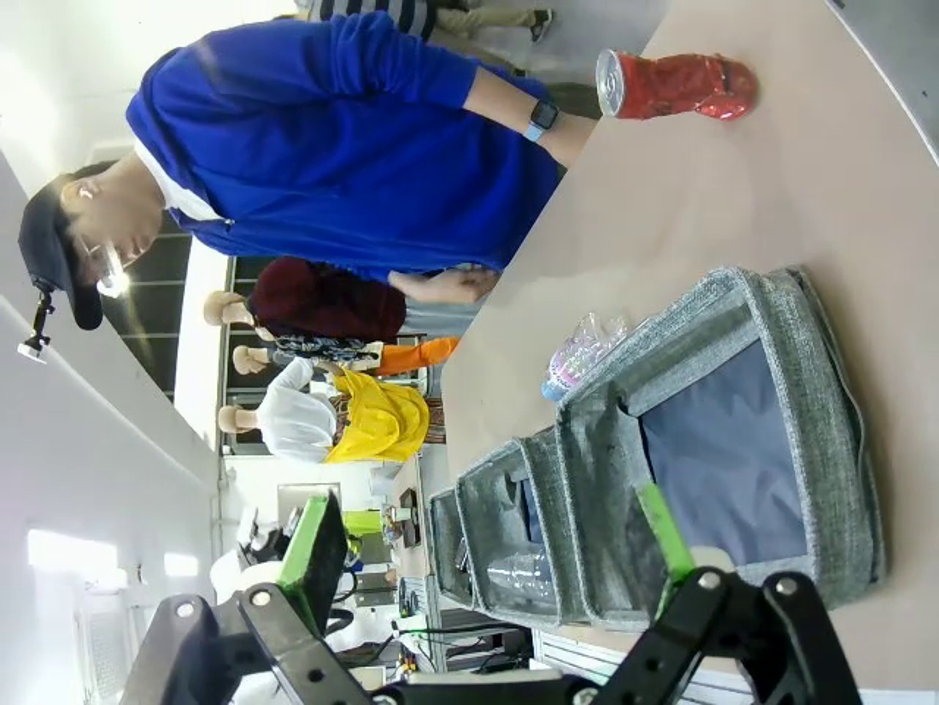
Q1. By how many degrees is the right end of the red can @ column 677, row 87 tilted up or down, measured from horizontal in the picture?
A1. 1 degree down

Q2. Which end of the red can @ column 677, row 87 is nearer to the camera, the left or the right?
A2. left

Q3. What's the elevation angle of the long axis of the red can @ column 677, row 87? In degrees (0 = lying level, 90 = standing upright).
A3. 77 degrees

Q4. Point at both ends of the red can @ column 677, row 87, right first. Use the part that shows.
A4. column 759, row 91 and column 596, row 88

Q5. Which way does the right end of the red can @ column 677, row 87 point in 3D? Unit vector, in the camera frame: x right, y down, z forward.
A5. x=0.97, y=-0.20, z=0.15

